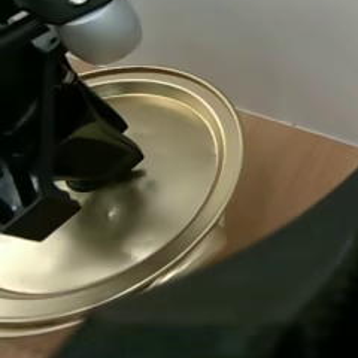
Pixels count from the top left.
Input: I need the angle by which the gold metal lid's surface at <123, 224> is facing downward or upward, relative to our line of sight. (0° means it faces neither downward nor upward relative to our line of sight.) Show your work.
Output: Normal (right, down, forward): x=-0.23, y=-0.55, z=-0.80
Result: upward by 32°
